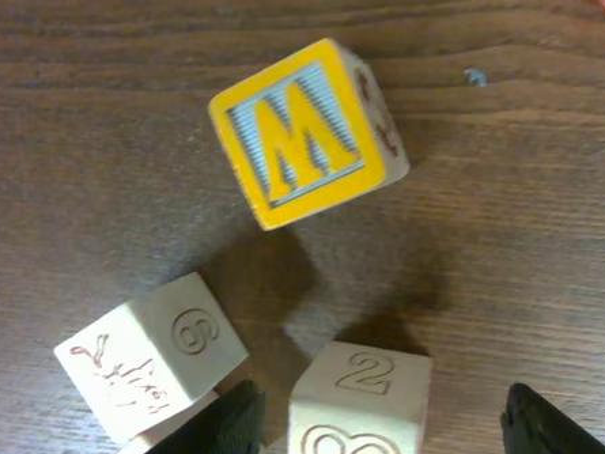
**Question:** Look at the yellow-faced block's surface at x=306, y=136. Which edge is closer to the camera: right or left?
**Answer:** the right edge

